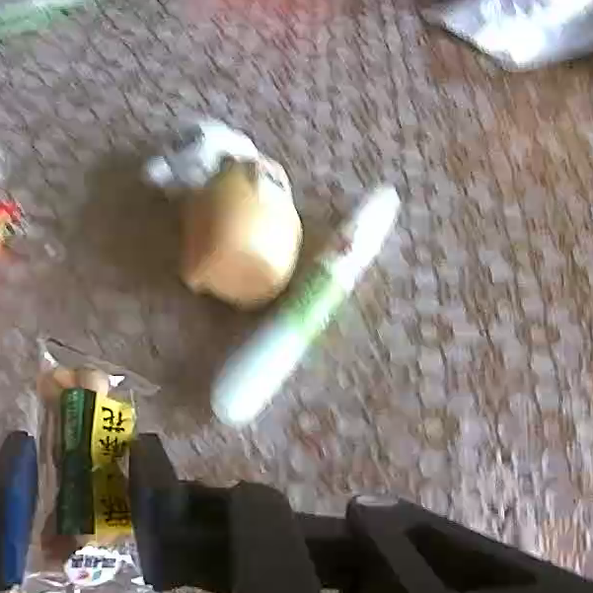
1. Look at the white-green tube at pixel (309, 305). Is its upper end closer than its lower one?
No
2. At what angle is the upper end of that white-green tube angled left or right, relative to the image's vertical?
Right by 38 degrees
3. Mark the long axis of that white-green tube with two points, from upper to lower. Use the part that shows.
(395, 190) and (217, 419)
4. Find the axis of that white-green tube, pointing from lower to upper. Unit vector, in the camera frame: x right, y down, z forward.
(0.52, -0.64, 0.56)
